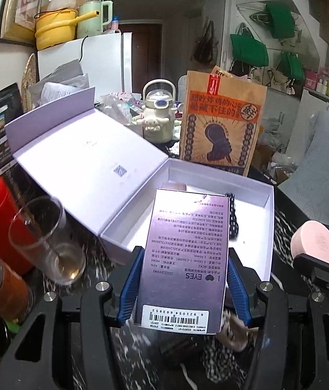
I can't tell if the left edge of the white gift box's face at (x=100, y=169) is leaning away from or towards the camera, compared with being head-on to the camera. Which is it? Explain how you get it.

Normal (right, down, forward): (0.39, -0.55, -0.74)
Result: Towards

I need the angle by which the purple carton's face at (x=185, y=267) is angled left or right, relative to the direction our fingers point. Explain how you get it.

Normal (right, down, forward): (-0.04, -0.48, -0.88)
Fingers: (0.08, -0.22, 0.97)
Result: 2 degrees right

